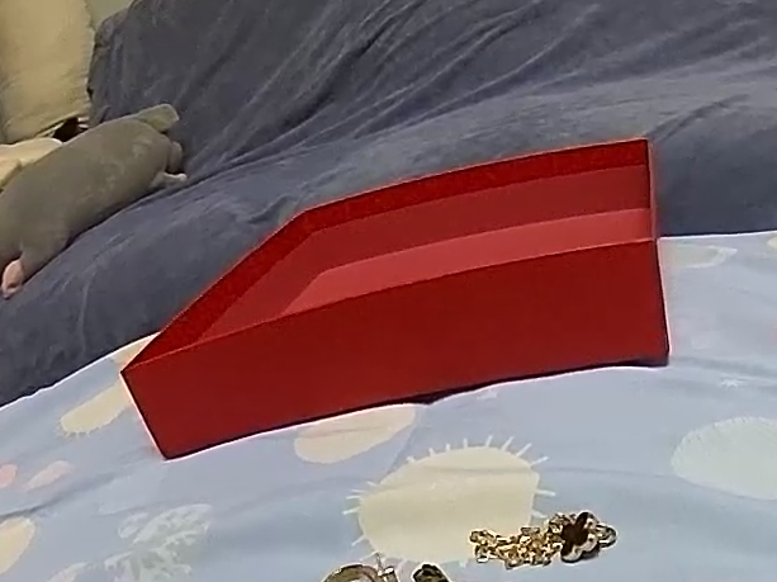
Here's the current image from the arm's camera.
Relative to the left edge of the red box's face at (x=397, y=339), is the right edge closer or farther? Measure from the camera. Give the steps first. Normal (right, down, forward): x=-0.25, y=0.37, z=-0.89
Result: closer
